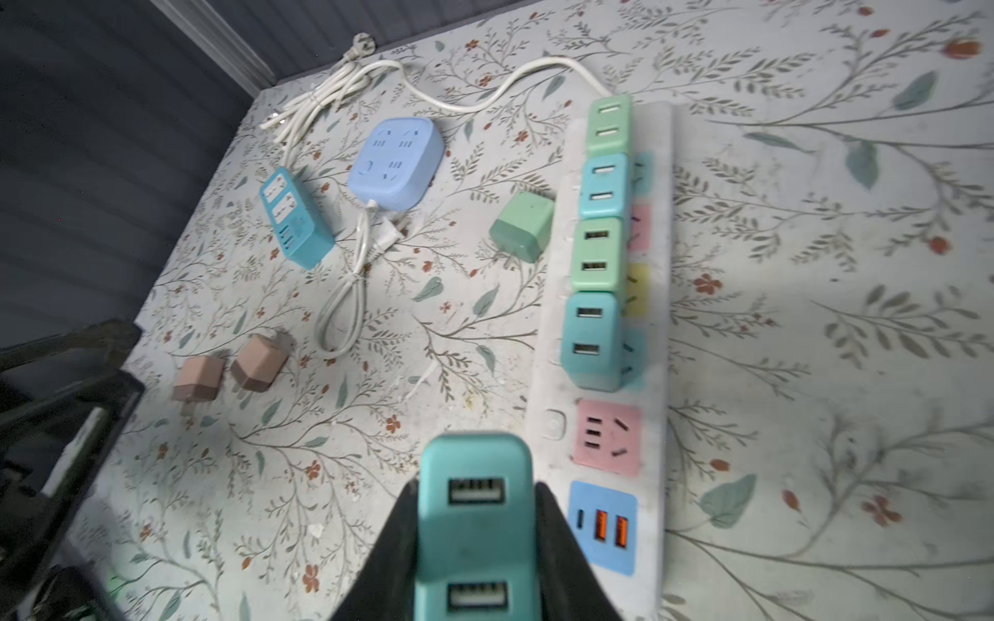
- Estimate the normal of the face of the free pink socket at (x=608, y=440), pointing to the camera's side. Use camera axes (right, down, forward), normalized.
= (-0.37, -0.36, -0.86)
